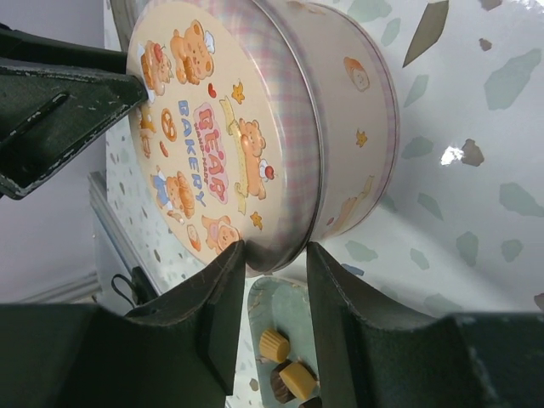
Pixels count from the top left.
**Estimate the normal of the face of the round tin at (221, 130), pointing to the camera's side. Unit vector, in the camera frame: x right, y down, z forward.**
[-0.71, 0.31, -0.63]

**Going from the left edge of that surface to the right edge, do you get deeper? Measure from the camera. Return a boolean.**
False

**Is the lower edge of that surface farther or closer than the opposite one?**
Farther.

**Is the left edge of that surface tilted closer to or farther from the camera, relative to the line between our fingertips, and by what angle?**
Farther from the camera by 44°.

